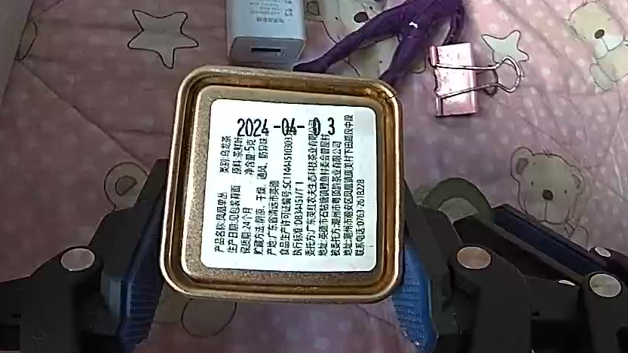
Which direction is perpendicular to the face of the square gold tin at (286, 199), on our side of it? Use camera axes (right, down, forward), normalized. x=0.20, y=-0.14, z=-0.97
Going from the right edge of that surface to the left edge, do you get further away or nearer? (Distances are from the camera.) nearer
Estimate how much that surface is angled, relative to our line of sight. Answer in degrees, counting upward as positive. 5
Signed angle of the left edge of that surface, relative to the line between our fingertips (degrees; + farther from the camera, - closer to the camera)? -6
